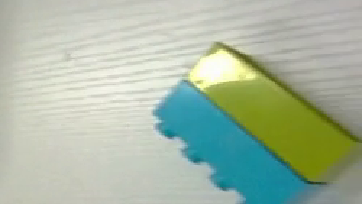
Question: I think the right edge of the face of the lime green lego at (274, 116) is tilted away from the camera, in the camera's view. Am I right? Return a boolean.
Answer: False

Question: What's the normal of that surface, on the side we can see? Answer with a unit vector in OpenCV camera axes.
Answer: x=-0.35, y=-0.14, z=-0.93

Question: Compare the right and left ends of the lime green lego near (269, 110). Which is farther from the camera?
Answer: The left end

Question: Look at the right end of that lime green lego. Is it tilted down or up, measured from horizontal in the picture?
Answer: Down

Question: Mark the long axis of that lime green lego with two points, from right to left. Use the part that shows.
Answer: (343, 168) and (202, 58)

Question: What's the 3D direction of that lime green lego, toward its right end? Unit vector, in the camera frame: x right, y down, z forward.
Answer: x=0.68, y=0.64, z=-0.35

